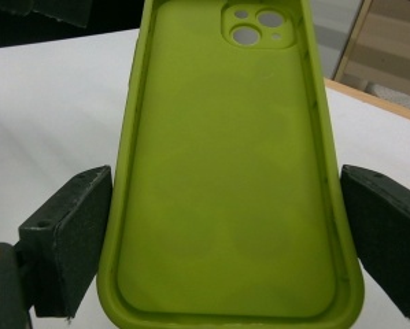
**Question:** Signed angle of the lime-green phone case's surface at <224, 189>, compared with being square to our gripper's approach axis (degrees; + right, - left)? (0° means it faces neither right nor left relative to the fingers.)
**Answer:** -1

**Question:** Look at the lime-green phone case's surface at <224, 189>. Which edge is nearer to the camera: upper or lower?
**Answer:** the lower edge

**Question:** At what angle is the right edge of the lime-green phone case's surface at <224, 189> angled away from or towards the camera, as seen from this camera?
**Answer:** away from the camera by 5°

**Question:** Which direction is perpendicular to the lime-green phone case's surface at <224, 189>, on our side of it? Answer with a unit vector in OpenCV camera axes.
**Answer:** x=0.02, y=-0.40, z=-0.92

